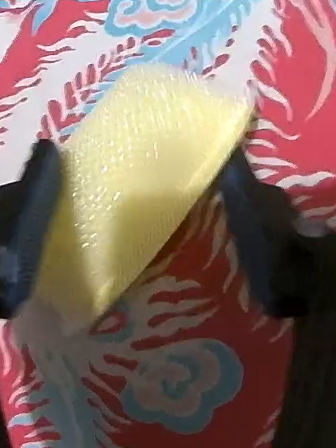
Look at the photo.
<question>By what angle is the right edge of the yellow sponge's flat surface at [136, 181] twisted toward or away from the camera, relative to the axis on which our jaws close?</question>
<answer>11 deg toward the camera</answer>
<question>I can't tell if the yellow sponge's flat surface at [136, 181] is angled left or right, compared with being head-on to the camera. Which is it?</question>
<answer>left</answer>
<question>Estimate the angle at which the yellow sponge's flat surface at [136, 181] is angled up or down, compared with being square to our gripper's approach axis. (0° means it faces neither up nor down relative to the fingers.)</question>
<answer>43 deg up</answer>
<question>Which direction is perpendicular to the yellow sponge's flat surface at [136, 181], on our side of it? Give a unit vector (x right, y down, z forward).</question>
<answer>[-0.12, -0.06, -0.99]</answer>
